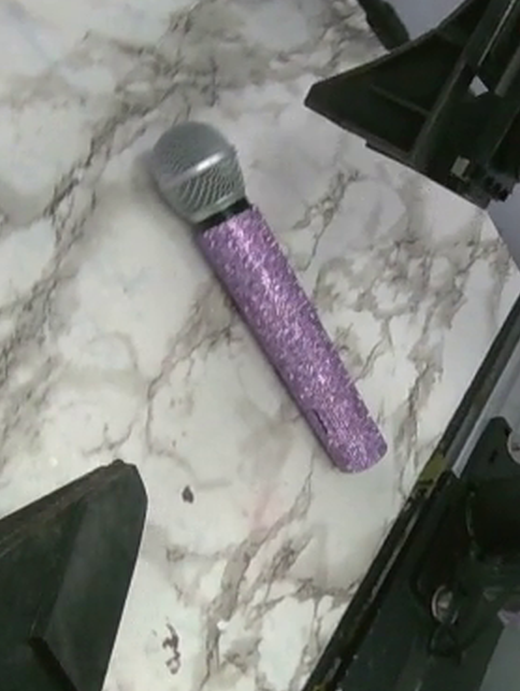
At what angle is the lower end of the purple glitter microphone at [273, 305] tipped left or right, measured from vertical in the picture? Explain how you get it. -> Ends: lower [370, 466]; upper [168, 130]
Result: right by 31 degrees
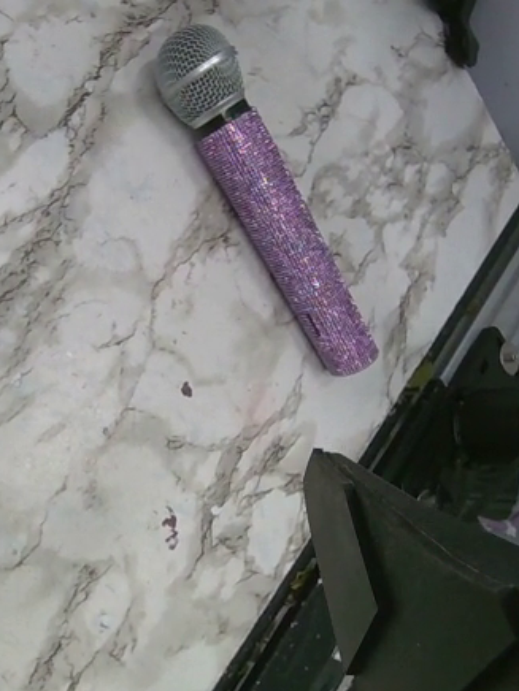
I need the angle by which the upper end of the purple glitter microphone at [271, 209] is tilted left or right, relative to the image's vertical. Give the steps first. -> Ends: upper [173, 34]; lower [360, 370]
Result: left by 29 degrees
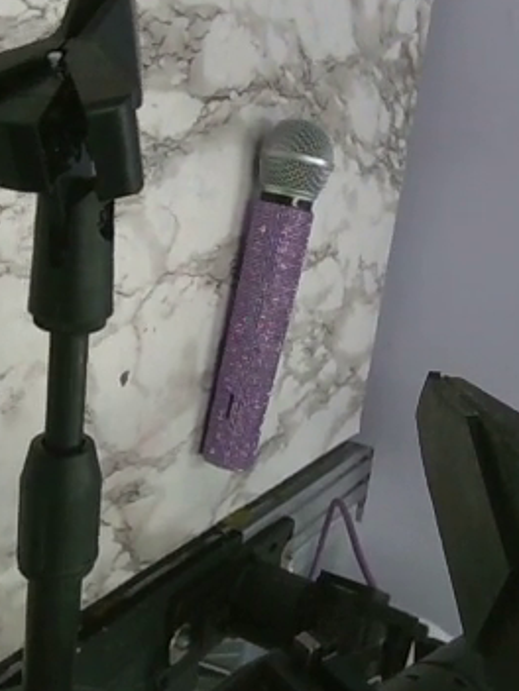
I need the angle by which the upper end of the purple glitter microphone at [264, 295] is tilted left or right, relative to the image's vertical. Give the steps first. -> Ends: upper [301, 120]; lower [227, 468]
Result: right by 12 degrees
